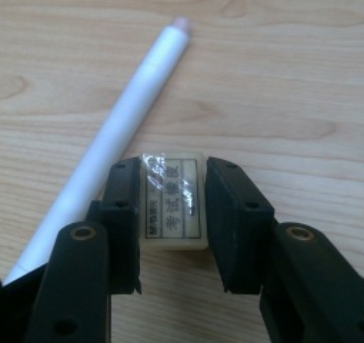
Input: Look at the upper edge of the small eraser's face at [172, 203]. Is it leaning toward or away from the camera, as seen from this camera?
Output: away from the camera
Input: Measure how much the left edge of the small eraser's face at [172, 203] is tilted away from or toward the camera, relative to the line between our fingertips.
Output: 1 deg toward the camera
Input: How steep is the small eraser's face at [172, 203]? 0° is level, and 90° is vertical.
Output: 8 deg
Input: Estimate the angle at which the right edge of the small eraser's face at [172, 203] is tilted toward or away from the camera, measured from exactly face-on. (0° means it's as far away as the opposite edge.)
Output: 7 deg away from the camera
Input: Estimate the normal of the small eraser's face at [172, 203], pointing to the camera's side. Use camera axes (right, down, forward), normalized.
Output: [0.15, -0.31, -0.94]
